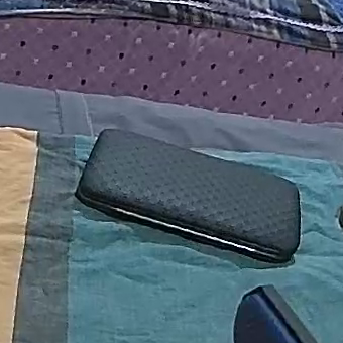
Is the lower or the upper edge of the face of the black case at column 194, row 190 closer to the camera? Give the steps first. Normal (right, down, forward): (0.24, -0.75, -0.61)
Result: lower
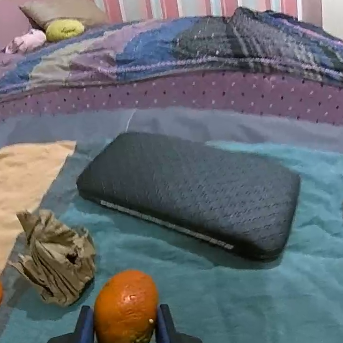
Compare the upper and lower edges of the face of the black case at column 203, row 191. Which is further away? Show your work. Normal (right, down, forward): (-0.08, -0.74, -0.67)
Result: upper
